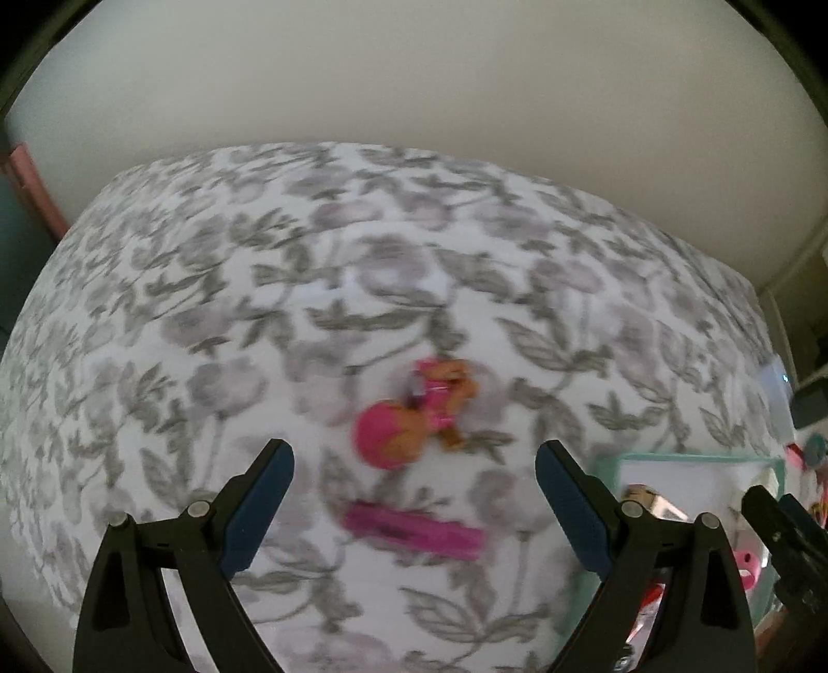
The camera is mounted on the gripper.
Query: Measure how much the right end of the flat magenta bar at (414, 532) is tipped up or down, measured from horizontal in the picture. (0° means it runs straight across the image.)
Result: 14 deg down
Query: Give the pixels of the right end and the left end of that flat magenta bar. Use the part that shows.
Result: (483, 547) and (346, 512)
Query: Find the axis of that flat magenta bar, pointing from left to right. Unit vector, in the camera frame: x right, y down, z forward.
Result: [0.96, 0.25, -0.10]
